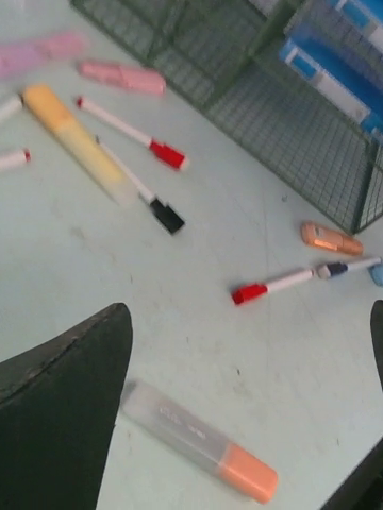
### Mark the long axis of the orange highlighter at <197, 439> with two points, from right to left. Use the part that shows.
<275, 491> and <122, 390>

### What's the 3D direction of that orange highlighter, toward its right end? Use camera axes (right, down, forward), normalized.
[0.80, 0.60, 0.03]

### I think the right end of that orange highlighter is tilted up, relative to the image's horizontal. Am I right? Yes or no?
no

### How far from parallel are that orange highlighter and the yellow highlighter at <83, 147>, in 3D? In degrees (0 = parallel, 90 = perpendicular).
12°

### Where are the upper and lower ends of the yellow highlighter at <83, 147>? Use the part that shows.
<28, 86> and <132, 201>

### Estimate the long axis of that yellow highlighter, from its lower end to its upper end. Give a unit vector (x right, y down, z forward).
[-0.67, -0.75, -0.02]

